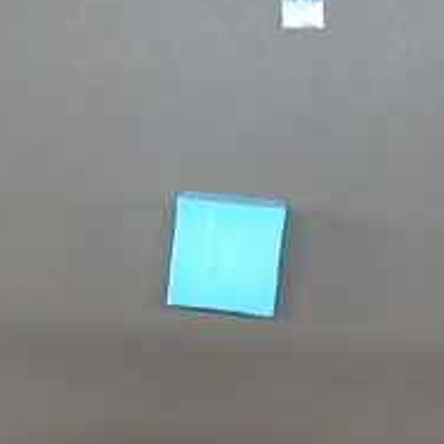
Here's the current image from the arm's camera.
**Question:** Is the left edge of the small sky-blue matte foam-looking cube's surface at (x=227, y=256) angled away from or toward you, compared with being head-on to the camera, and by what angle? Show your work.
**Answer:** Normal (right, down, forward): (-0.09, 0.10, -0.99)
Result: away by 5°

